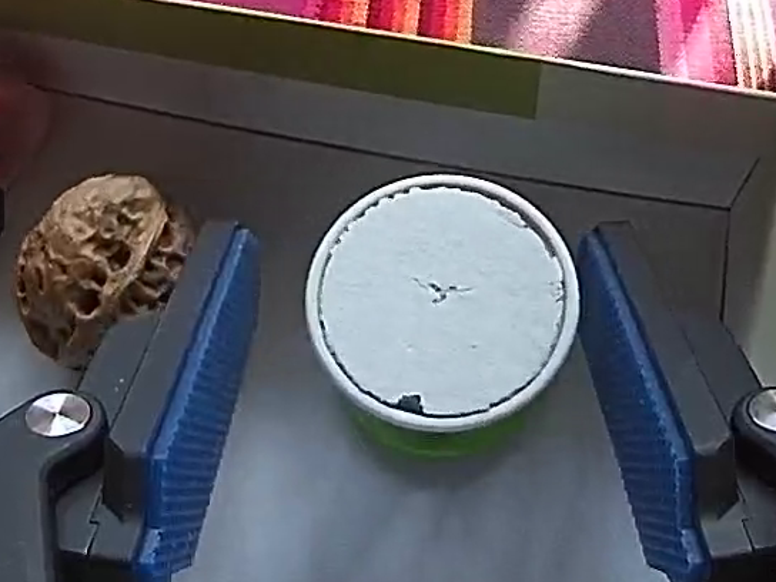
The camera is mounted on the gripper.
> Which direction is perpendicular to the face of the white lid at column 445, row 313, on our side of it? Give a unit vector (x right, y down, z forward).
(-0.09, -0.30, -0.95)
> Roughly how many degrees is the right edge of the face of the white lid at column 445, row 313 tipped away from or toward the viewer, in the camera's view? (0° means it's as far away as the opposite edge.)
toward the viewer by 2 deg
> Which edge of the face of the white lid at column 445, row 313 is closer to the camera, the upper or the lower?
the lower edge
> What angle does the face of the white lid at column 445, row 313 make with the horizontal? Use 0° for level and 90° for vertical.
2 deg
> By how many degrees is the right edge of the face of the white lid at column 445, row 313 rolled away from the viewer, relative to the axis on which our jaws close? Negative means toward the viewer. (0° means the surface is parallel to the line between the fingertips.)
-4
